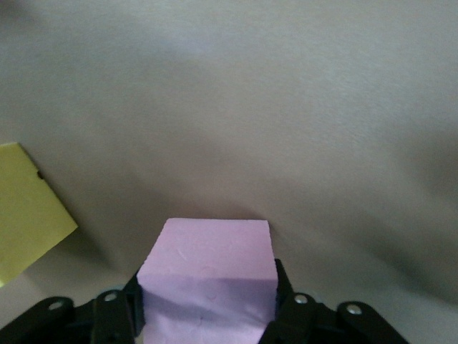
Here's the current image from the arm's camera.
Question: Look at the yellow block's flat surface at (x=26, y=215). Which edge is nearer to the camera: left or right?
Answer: left

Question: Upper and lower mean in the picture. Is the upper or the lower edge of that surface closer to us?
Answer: lower

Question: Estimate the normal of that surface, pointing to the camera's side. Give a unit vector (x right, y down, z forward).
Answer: x=0.88, y=-0.45, z=-0.15

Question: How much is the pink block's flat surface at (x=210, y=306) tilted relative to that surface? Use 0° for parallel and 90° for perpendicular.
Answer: 87 deg

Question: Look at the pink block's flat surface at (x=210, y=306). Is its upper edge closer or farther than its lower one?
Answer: closer

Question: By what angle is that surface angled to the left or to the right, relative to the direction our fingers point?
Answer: left by 2 deg

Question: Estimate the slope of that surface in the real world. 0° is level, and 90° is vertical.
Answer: 7 deg

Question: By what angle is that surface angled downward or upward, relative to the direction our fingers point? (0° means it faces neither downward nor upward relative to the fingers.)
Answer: down by 4 deg

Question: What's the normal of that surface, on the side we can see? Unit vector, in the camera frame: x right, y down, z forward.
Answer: x=-0.04, y=0.14, z=-0.99

